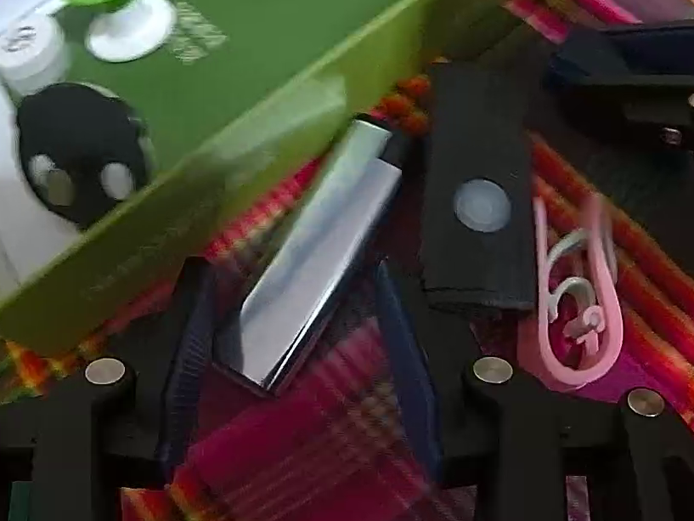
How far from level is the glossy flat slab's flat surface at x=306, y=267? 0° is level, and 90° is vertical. 2°
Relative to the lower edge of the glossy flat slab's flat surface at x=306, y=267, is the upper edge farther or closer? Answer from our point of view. farther
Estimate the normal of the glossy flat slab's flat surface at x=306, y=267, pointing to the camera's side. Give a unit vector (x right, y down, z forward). (-0.03, -0.32, -0.95)
